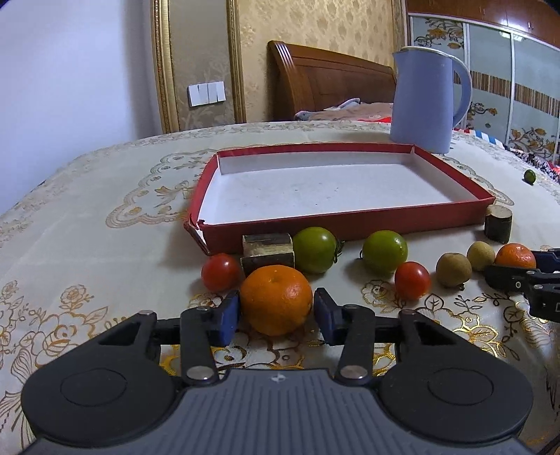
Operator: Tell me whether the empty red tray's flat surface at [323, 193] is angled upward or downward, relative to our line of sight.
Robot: Up.
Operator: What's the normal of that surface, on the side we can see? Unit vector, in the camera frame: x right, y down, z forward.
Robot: x=-0.03, y=-0.83, z=-0.56
